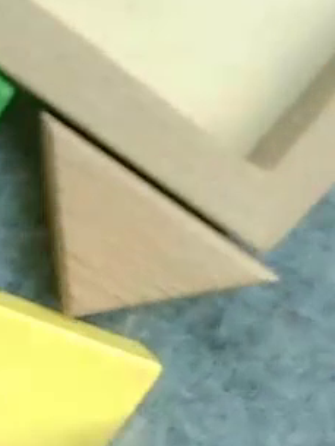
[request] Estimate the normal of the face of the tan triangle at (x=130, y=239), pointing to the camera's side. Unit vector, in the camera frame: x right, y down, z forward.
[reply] (0.33, 0.26, -0.91)
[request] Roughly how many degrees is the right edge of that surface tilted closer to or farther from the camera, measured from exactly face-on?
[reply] farther from the camera by 17°
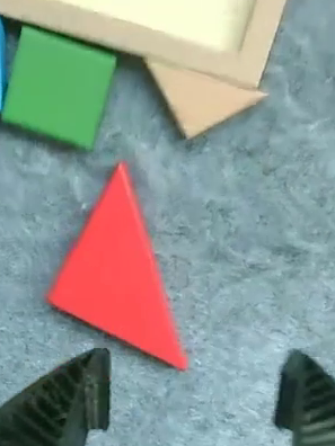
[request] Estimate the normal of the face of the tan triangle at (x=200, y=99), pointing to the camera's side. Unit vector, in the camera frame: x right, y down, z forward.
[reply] (0.00, 0.19, -0.98)
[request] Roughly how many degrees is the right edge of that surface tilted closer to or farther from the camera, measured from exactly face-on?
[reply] farther from the camera by 3°
